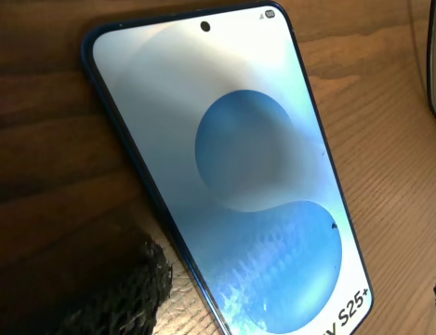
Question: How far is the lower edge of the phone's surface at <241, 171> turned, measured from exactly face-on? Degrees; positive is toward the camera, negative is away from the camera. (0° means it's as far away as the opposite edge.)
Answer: 1

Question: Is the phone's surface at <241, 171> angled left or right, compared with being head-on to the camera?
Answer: right

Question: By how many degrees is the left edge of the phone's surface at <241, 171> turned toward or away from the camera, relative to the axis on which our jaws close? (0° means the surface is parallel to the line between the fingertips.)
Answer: 39° toward the camera

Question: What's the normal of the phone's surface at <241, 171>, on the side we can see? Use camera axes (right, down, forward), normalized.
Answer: (0.41, -0.02, -0.91)

